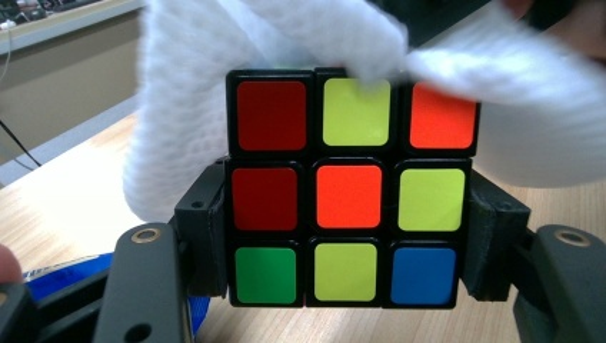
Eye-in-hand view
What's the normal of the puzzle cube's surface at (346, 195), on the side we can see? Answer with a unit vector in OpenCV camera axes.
(-0.03, 0.17, -0.98)
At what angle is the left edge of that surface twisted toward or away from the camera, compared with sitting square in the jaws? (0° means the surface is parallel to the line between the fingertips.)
Away from the camera by 2°.
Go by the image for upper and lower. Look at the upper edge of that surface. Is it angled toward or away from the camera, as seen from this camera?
Toward the camera.
